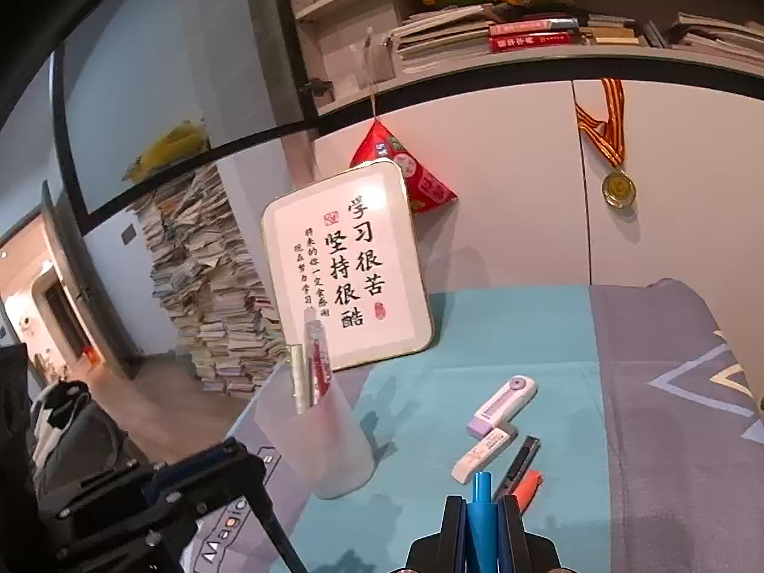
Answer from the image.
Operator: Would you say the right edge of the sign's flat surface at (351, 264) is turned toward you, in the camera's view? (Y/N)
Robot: Y
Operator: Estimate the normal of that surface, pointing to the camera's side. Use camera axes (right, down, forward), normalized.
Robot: (-0.26, -0.01, -0.97)
